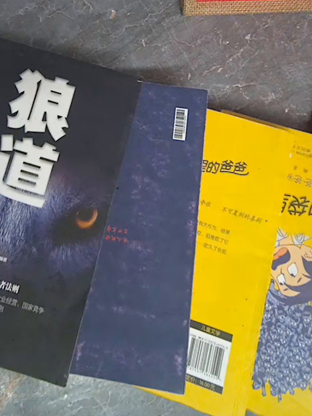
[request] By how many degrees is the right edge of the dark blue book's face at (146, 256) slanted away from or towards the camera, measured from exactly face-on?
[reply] 9° away.
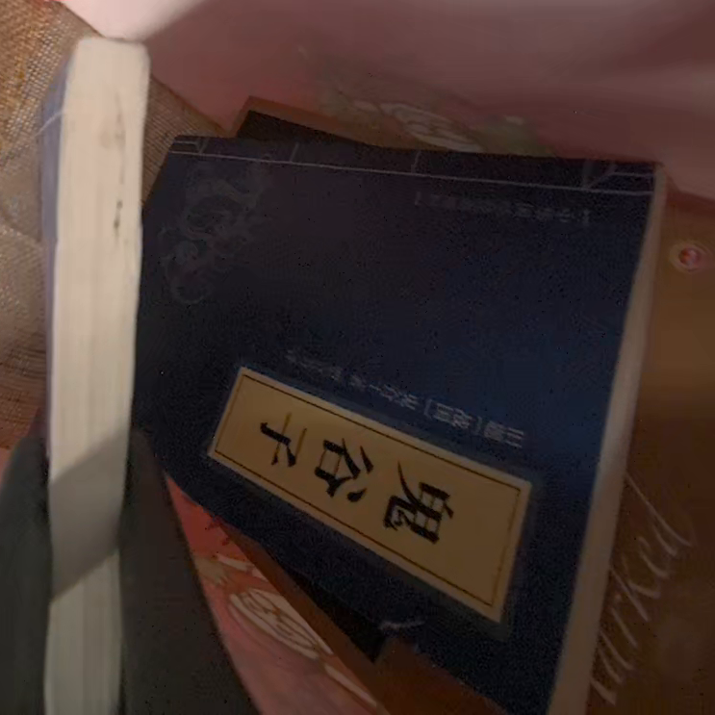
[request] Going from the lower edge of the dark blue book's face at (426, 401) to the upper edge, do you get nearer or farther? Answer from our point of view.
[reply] Farther.
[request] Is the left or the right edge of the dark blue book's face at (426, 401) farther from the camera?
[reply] Left.
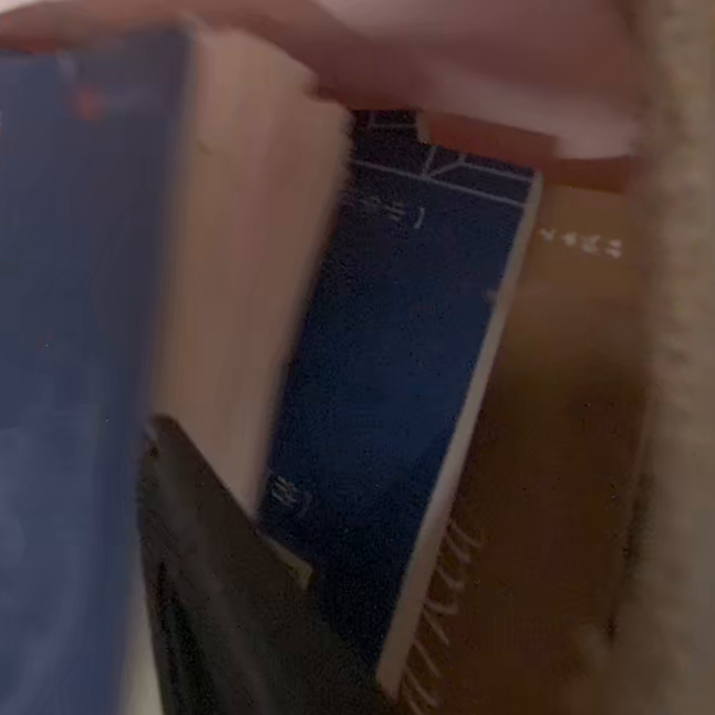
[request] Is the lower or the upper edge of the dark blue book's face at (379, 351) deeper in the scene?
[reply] Upper.
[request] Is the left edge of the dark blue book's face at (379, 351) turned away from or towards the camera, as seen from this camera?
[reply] Away.
